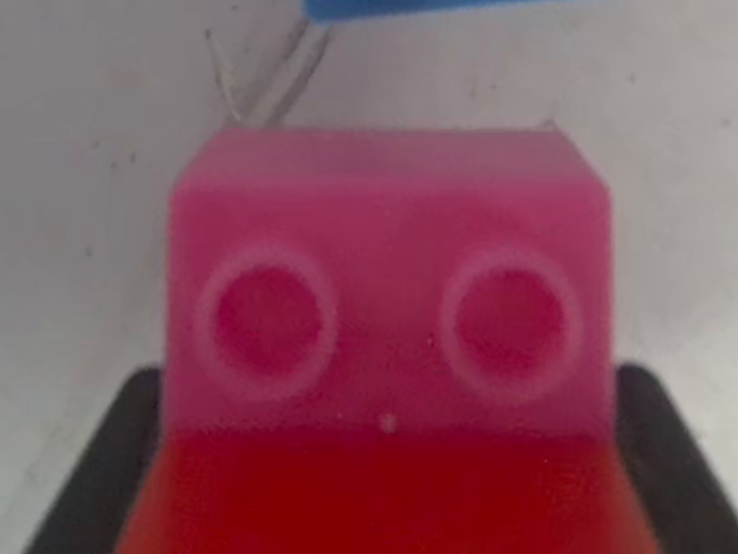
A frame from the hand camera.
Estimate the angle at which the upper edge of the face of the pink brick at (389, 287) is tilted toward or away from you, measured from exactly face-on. 17 degrees toward me.
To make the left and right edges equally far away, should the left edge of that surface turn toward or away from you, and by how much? Turn it 2 degrees away from me.
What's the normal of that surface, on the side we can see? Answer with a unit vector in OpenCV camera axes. (0.02, 0.28, -0.96)
